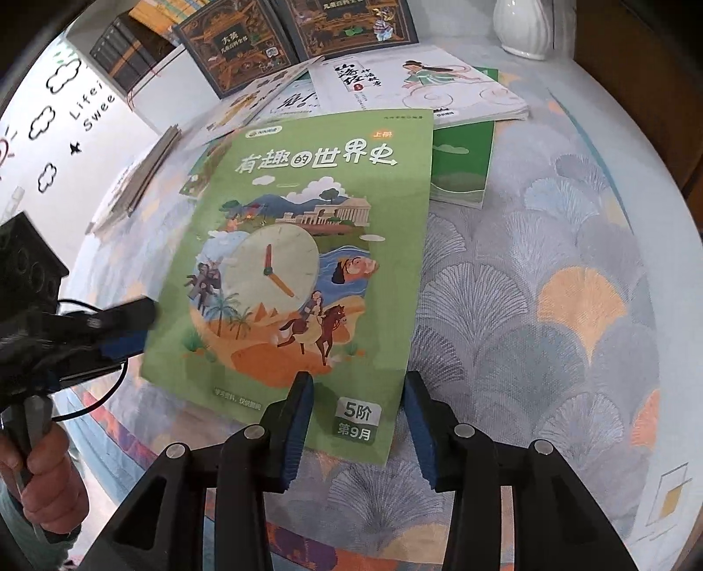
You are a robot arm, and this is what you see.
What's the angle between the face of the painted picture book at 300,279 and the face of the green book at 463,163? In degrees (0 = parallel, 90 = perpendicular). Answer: 2°.
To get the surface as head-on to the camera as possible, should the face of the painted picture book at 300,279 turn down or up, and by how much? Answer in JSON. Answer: {"turn": "down", "degrees": 22}
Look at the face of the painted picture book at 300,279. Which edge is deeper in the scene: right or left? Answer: The left edge.
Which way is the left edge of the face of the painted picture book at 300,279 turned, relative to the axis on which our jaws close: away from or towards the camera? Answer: Away.
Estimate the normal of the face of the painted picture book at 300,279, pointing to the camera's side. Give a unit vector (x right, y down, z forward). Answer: [-0.21, -0.33, -0.92]
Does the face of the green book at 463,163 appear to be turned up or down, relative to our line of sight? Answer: Up.
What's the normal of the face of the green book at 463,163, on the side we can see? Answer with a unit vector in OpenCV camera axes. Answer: [-0.24, -0.34, -0.91]
